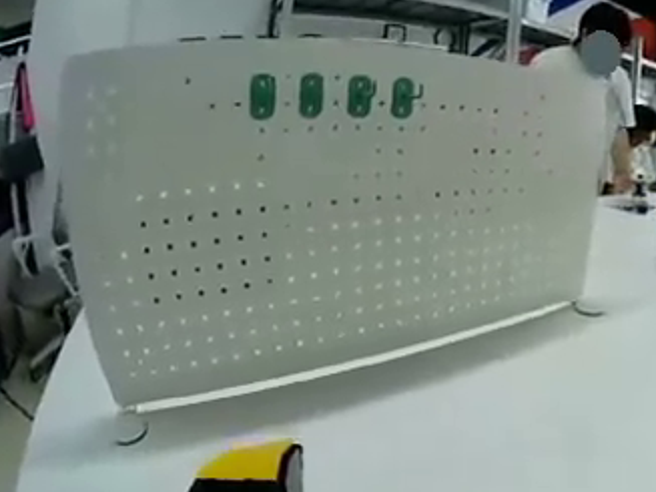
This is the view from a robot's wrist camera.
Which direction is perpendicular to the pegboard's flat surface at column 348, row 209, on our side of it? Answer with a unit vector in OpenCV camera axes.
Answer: (0.28, 0.26, -0.92)
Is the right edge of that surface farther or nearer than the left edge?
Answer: farther
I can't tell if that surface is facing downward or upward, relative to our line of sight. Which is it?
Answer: down
